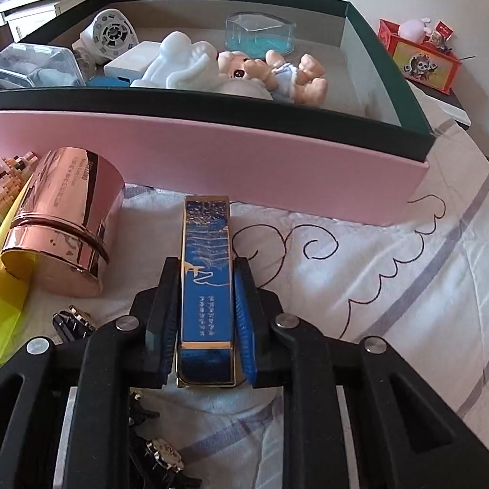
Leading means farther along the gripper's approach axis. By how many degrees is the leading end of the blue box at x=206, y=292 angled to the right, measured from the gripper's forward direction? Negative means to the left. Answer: -1
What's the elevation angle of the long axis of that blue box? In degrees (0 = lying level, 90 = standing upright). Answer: 5°
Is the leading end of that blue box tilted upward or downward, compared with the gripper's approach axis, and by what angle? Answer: Up by 32°
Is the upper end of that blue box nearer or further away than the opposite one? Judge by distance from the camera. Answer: Further away
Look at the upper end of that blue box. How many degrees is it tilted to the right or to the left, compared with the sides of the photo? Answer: Left by 1°
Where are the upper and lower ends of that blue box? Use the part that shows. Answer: x=204, y=196 and x=208, y=386
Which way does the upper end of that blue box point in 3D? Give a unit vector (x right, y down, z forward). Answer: (-0.10, -0.83, 0.55)
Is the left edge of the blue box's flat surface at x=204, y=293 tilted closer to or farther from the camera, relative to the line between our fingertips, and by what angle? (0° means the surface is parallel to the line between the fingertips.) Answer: Farther by 1°
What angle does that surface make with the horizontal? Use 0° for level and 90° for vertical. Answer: 6°
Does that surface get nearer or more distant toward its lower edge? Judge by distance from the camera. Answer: Nearer
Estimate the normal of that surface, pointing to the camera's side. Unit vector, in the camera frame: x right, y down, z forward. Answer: (0.10, -0.57, -0.82)
